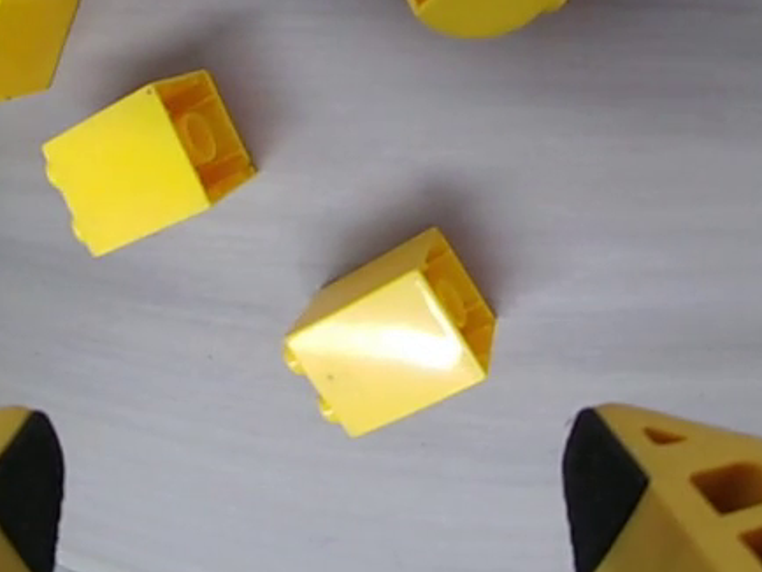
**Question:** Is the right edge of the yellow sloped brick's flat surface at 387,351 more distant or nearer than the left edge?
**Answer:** Nearer

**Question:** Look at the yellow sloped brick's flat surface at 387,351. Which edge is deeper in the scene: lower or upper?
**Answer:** Lower

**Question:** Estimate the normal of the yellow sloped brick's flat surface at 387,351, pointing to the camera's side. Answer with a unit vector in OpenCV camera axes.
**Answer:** [-0.19, 0.37, -0.91]

